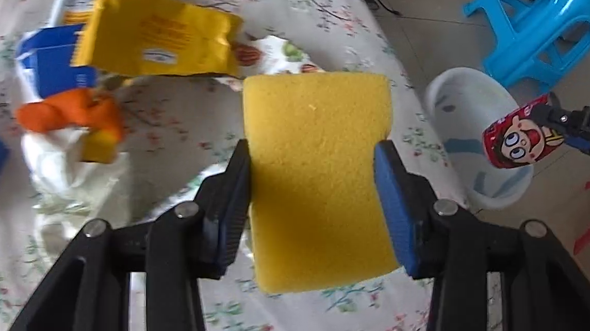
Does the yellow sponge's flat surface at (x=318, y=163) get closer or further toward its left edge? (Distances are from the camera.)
closer
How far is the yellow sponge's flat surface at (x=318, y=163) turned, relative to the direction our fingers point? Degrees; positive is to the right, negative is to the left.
12
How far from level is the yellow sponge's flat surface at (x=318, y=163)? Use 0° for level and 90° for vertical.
19 deg
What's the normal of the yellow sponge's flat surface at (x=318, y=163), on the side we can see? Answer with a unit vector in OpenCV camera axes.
(0.13, 0.01, -0.99)
